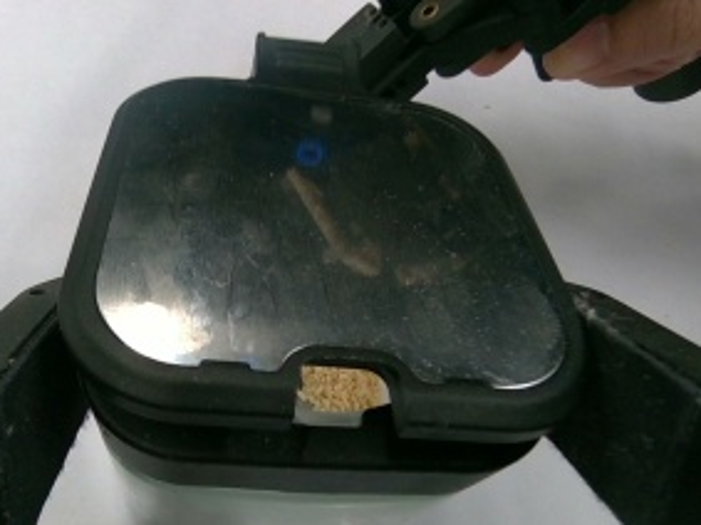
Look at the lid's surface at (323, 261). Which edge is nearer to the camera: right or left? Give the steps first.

Normal (right, down, forward): (0.25, -0.60, -0.76)
Result: Left

